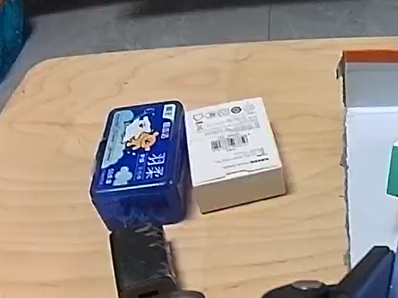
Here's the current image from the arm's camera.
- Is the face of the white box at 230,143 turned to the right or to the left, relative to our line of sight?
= left
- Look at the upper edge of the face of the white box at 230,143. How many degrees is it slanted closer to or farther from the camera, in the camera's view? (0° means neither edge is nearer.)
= farther by 50°
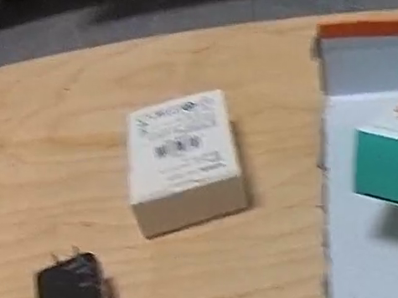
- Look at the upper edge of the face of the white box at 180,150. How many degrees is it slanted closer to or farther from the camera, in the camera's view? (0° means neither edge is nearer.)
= farther by 51°
